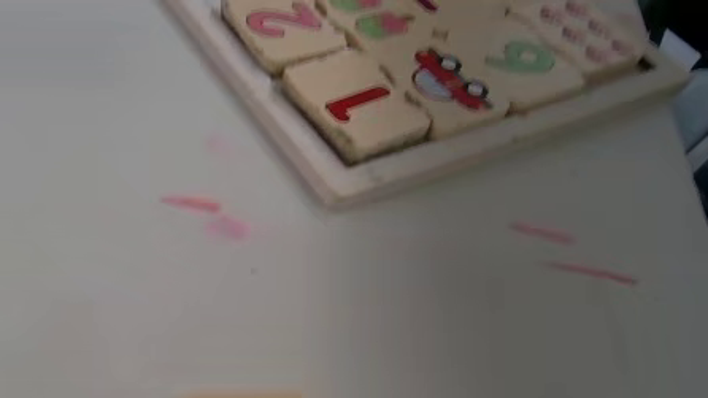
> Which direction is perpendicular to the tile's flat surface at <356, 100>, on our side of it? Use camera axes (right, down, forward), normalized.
x=0.26, y=-0.70, z=-0.66
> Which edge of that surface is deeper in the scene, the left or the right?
Right
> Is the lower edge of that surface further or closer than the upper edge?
Closer
